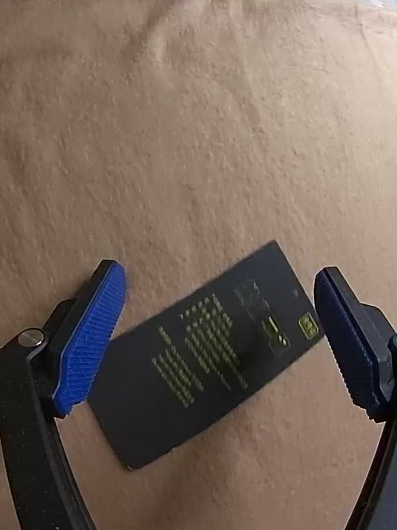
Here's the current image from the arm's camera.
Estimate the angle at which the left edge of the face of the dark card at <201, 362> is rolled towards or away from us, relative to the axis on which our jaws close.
17 degrees towards us
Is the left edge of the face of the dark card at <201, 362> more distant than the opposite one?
nope
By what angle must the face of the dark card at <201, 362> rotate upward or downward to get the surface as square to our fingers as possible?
turn it 33 degrees downward
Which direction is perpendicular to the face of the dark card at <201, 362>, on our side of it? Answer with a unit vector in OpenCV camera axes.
(0.25, -0.05, -0.97)
